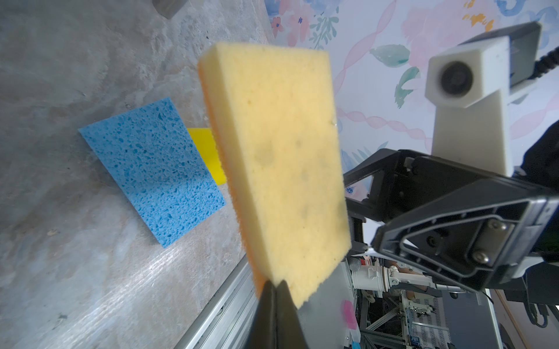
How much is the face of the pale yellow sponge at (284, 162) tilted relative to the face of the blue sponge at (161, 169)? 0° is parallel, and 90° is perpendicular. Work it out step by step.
Normal (right, down, forward): [0.68, 0.01, -0.73]
Other normal: [0.61, 0.03, -0.79]
Result: 6 deg.
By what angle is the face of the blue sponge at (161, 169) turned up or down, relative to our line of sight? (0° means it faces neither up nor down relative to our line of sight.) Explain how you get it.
Normal (right, down, forward): [0.61, 0.03, -0.79]
Result: 1 deg down.
